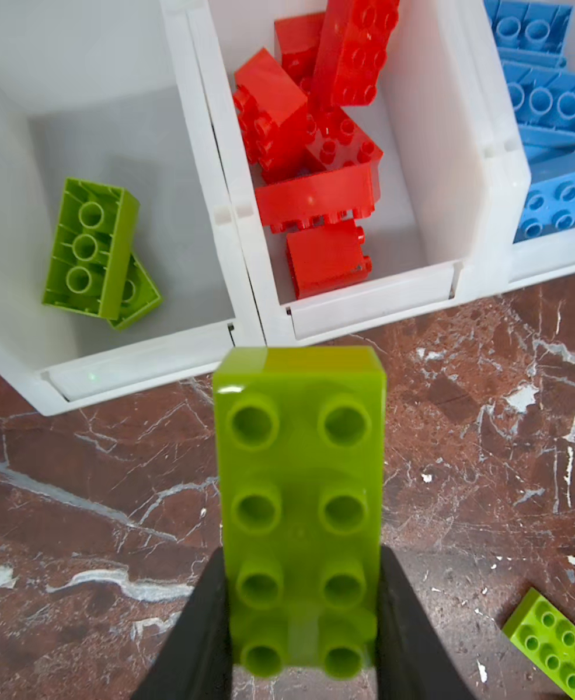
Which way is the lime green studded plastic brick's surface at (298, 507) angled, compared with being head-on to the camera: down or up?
down

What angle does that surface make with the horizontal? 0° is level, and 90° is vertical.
15 degrees

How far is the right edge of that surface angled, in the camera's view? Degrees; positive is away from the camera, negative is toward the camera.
0

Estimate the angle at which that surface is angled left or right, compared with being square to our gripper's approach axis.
0 degrees

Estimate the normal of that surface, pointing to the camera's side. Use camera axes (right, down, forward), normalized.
x=-0.03, y=0.20, z=-0.98

